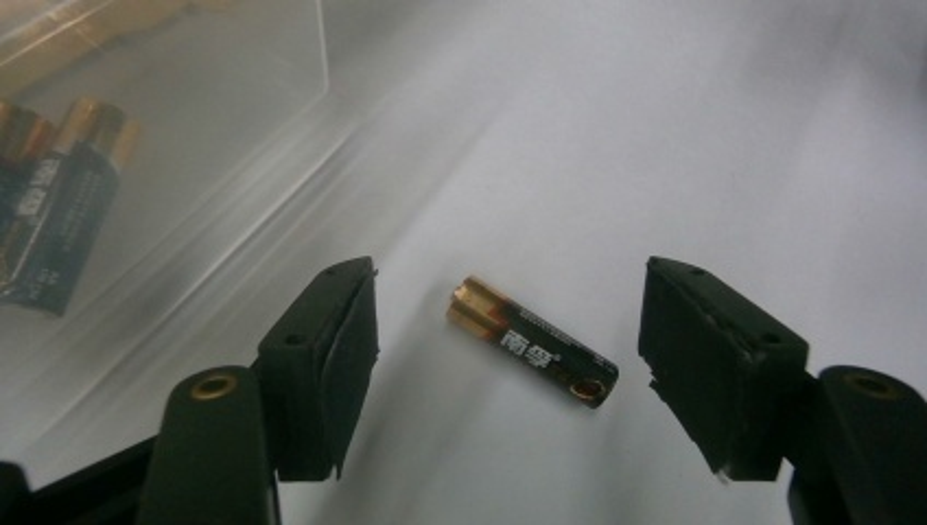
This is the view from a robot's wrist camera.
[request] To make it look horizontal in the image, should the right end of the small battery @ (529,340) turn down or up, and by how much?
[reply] turn it 33 degrees up
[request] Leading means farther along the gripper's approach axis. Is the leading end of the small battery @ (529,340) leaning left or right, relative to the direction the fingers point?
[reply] left
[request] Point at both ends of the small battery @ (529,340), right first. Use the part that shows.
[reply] (609,391) and (454,291)
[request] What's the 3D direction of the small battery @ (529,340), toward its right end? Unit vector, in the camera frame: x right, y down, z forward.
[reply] [0.84, 0.53, -0.13]
